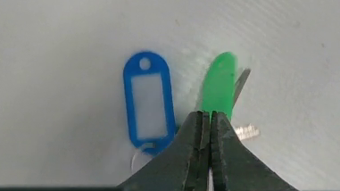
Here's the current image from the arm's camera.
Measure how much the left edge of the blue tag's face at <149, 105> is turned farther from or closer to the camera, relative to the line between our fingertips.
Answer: closer by 11°
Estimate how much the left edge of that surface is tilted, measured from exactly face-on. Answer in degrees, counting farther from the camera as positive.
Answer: -1
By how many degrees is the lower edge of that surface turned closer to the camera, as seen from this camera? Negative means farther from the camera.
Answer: 0
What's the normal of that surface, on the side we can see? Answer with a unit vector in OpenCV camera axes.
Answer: (0.07, -0.03, -1.00)
